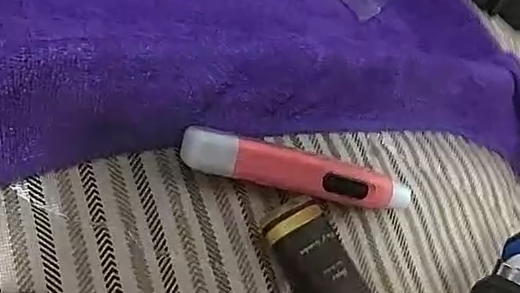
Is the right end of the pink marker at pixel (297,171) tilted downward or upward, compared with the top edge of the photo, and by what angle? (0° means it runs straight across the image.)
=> Down by 13°.
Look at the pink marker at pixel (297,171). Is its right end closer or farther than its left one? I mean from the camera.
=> Farther.
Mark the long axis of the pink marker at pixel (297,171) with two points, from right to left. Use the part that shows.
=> (411,199) and (181,146)
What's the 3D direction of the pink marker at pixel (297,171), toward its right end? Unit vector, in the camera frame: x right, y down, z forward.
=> x=0.88, y=0.18, z=0.44
